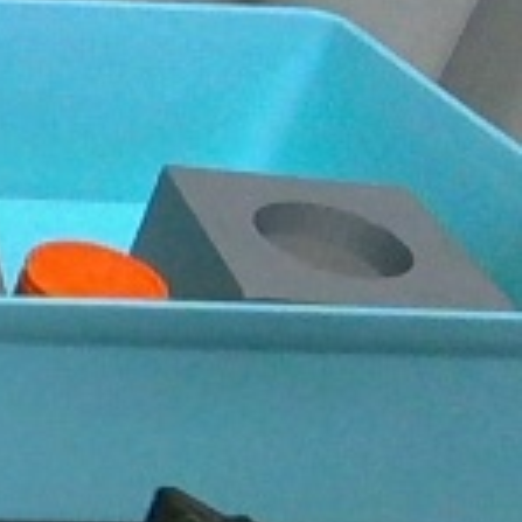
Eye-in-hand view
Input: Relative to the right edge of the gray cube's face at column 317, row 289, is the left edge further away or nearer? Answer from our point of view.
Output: Nearer.
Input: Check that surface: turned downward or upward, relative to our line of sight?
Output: Upward.
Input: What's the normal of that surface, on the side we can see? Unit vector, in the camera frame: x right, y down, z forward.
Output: [0.32, -0.83, -0.46]
